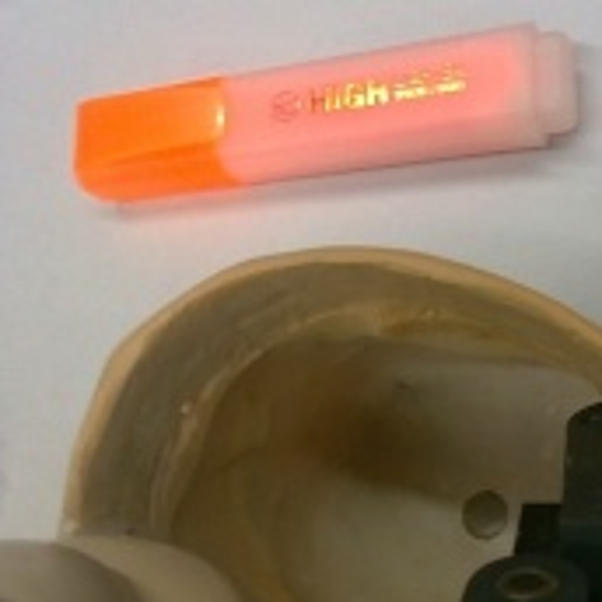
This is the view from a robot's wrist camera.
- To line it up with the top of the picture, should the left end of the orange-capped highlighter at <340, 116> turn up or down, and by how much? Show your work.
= Ends: left <68, 154>; right <576, 83>
Result: turn it 8 deg up
